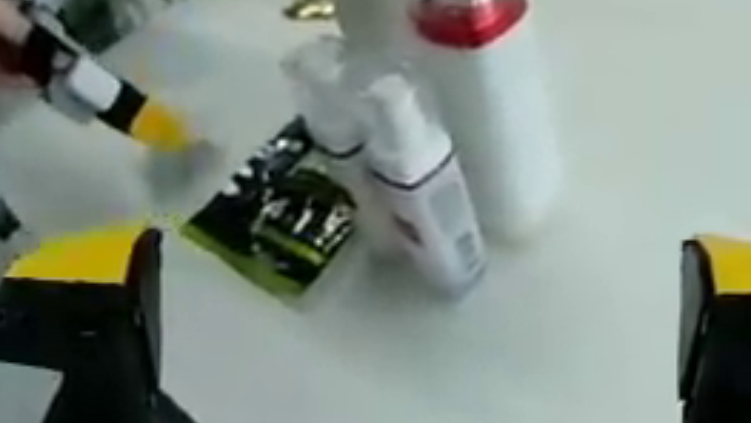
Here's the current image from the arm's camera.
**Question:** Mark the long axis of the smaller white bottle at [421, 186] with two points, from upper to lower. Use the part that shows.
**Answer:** [381, 77] and [462, 294]

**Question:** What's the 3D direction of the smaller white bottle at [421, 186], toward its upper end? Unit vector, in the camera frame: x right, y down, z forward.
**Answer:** (-0.31, -0.74, -0.60)

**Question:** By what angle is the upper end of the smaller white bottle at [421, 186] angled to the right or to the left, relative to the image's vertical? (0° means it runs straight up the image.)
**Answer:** 20 degrees left

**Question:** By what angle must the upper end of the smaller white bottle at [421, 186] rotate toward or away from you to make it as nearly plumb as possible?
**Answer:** Turn it 7 degrees toward me

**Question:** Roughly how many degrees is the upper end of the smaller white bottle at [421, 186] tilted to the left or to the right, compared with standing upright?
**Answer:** 1 degree left

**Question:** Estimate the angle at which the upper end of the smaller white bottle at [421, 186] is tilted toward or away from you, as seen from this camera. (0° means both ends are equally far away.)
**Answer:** 38 degrees toward

